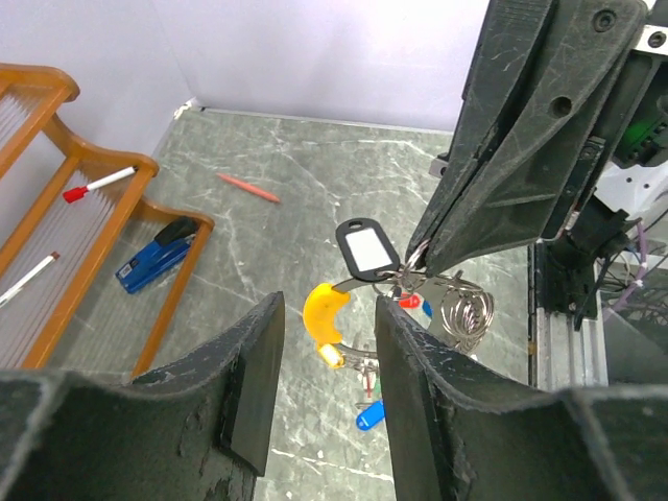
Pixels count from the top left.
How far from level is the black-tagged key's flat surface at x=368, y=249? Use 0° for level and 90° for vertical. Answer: 22 deg.
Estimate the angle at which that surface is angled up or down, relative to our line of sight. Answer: 48 deg up.
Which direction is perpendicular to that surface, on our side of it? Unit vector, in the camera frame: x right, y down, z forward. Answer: [-0.30, -0.72, -0.63]
